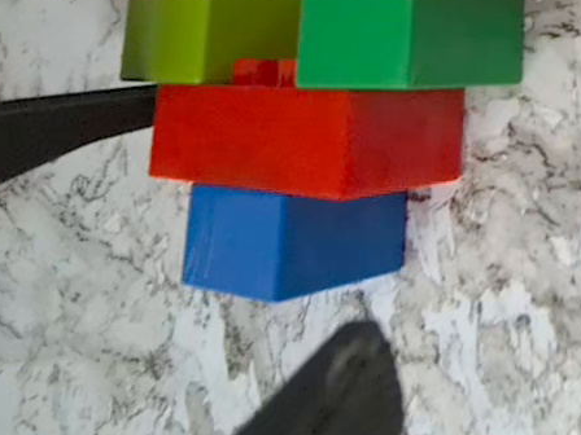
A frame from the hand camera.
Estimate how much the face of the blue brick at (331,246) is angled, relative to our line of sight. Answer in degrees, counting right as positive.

34

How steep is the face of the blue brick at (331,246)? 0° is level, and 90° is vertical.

84°

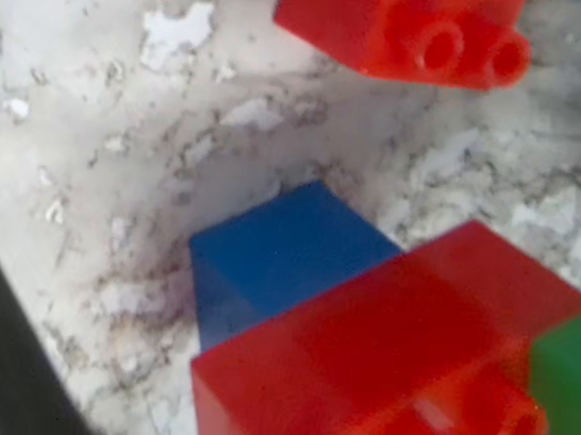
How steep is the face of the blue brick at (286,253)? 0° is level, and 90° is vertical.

88°

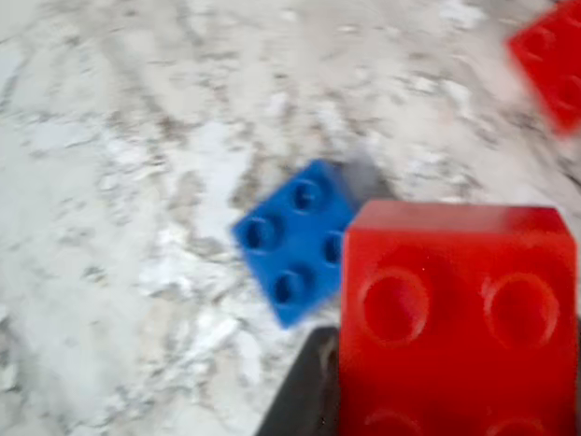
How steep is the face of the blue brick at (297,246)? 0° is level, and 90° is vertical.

1°

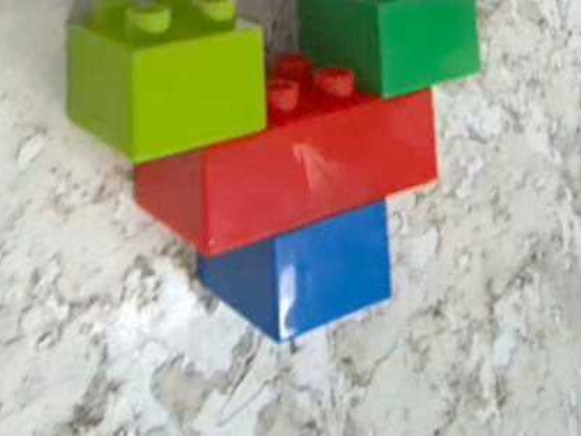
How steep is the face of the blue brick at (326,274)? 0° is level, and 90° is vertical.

5°

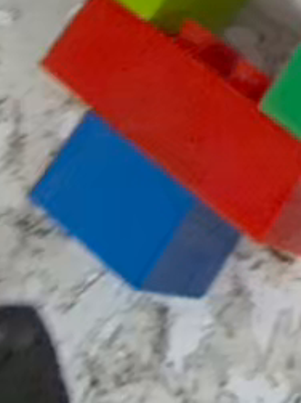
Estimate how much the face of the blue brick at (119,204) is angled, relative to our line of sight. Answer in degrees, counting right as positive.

-27

